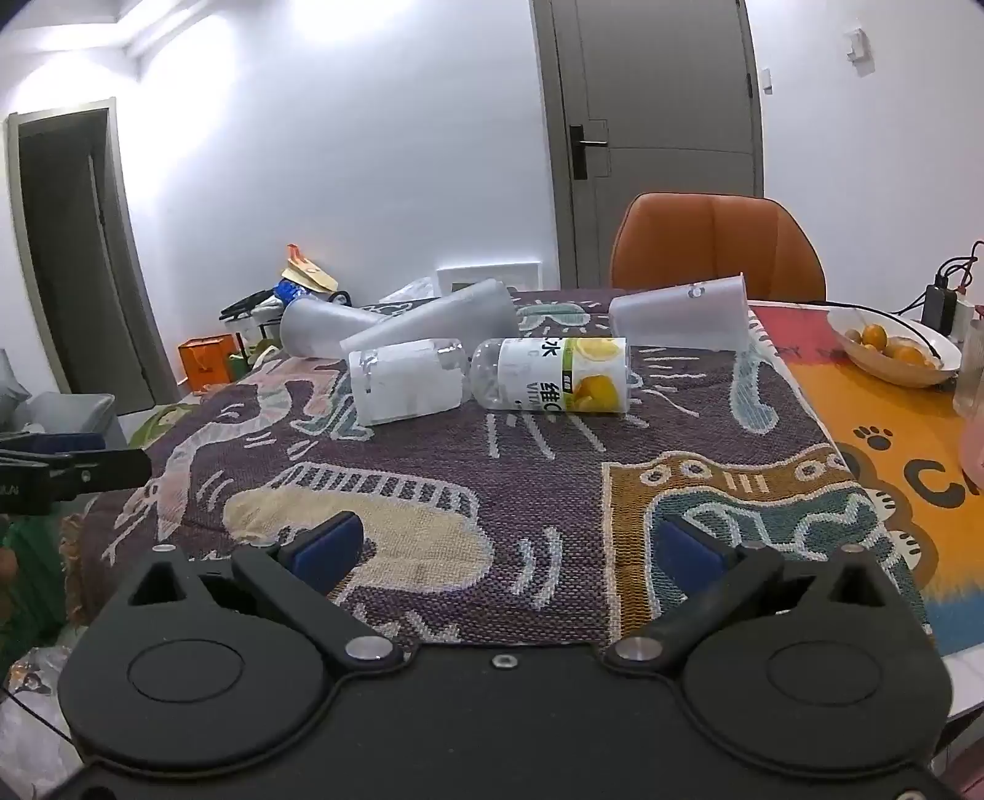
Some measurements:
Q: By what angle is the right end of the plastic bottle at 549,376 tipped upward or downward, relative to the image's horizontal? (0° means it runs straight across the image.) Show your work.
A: Ends: right 629,374; left 470,378
Result: Up by 1 degree
